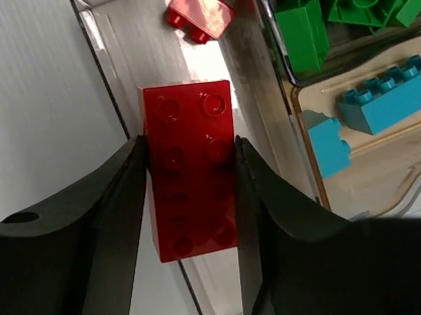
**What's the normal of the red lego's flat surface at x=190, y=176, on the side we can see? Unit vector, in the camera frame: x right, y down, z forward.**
[0.16, 0.21, -0.97]

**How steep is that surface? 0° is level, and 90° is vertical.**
3 degrees.

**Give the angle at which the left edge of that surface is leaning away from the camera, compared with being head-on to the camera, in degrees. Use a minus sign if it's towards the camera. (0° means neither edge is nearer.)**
-6

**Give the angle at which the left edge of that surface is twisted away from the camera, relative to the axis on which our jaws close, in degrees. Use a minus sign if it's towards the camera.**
-9

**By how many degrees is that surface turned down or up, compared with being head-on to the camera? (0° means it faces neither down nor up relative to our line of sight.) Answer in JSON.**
{"direction": "down", "degrees": 15}

